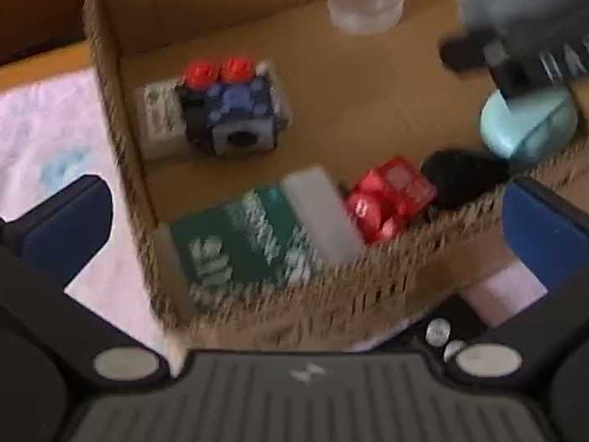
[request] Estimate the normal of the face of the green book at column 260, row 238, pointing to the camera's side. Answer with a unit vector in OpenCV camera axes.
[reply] x=-0.05, y=-0.47, z=-0.88
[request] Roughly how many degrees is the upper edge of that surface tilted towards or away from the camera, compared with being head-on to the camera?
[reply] Away by 26 deg
